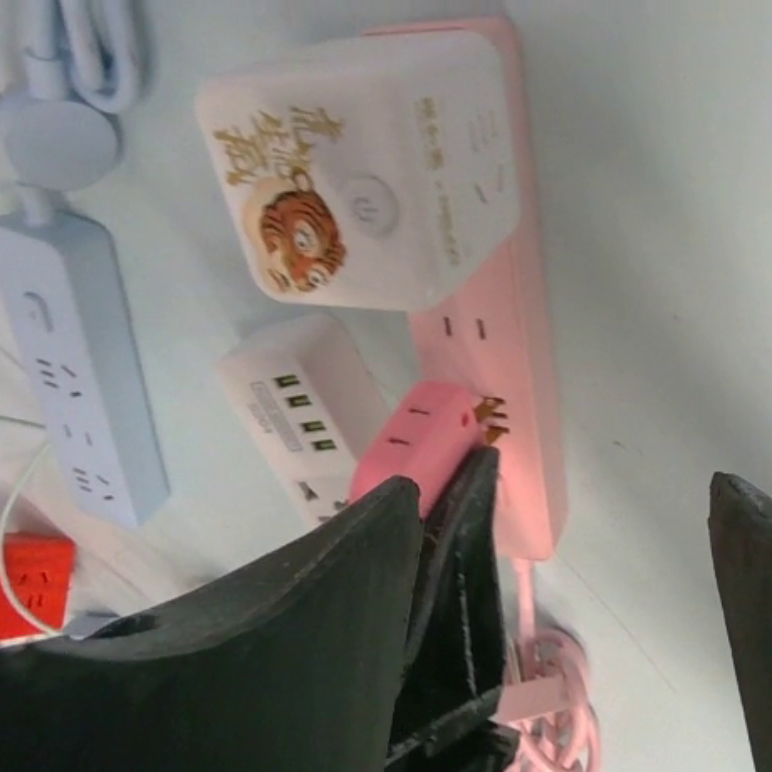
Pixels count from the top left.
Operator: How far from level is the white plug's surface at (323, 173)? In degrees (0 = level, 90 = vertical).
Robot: 0°
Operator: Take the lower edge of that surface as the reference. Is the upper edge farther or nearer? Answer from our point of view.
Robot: nearer
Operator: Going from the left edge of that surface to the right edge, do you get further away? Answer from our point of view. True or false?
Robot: false
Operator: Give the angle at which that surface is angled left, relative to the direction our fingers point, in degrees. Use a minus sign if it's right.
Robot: 18
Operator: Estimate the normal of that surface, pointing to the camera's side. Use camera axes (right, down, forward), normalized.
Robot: (-0.48, 0.53, -0.70)
